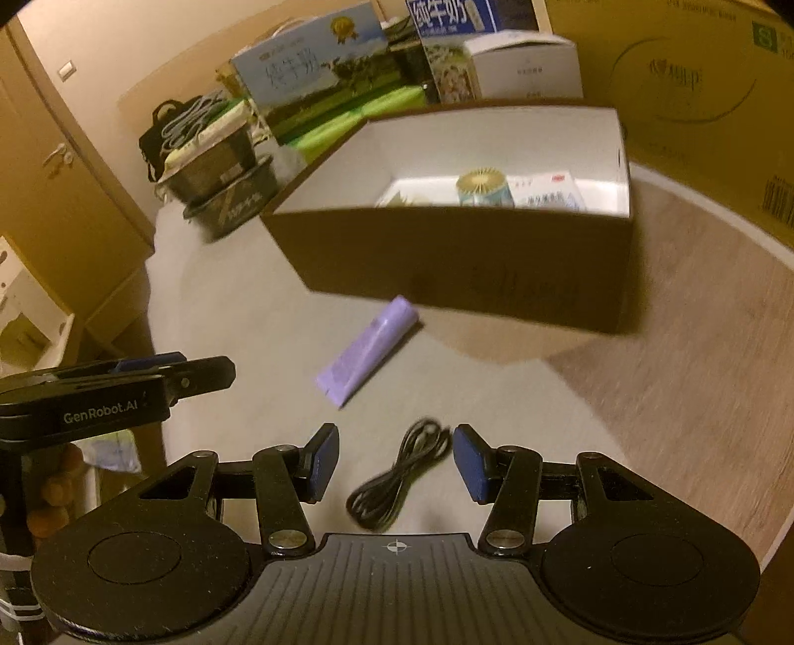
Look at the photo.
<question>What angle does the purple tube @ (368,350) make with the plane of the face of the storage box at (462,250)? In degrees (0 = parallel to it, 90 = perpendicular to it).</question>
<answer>62 deg</answer>
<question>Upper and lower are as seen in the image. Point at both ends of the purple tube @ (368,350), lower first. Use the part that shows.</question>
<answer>(326,397) and (410,303)</answer>
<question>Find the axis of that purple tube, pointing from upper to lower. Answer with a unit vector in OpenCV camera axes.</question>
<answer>(-0.66, 0.74, -0.07)</answer>
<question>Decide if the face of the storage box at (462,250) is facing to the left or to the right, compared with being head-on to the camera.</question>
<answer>To the left</answer>
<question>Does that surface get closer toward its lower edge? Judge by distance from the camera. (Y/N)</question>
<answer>N</answer>
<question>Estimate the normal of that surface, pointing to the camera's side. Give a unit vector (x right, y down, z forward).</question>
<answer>(-0.40, 0.78, -0.48)</answer>
